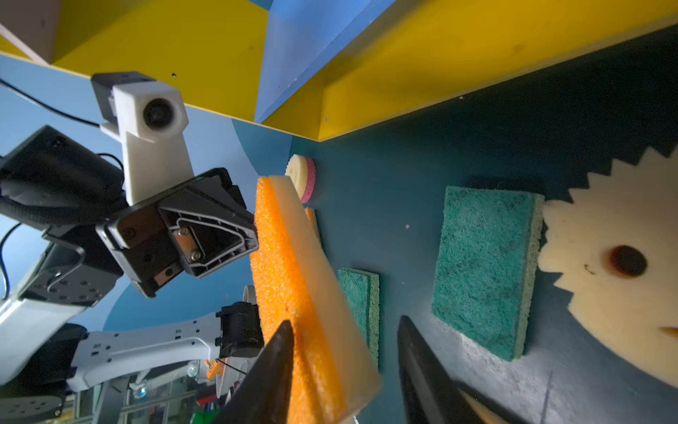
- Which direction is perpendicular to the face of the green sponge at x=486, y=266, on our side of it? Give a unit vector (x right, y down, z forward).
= [-0.85, -0.09, -0.51]
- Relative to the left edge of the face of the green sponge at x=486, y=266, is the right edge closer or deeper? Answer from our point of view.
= closer
